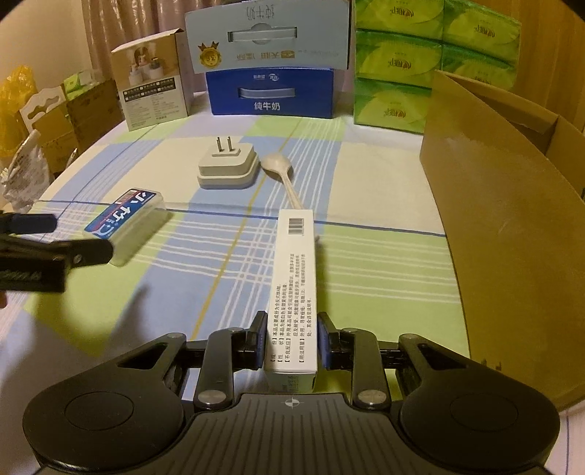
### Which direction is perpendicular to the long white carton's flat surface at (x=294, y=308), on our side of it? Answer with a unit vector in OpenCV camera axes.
(-0.04, -0.76, -0.65)

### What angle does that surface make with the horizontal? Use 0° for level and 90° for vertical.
5°

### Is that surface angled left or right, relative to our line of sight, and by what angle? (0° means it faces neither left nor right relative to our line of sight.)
left by 2°

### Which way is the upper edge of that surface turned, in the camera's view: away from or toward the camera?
away from the camera

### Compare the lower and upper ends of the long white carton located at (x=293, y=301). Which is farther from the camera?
the upper end

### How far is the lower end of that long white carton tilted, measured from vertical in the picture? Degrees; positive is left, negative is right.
1

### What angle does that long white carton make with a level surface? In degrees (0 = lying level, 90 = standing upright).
5°

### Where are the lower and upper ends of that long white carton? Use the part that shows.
(x=291, y=392) and (x=295, y=209)

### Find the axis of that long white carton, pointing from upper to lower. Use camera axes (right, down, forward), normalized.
(-0.02, 0.65, -0.76)

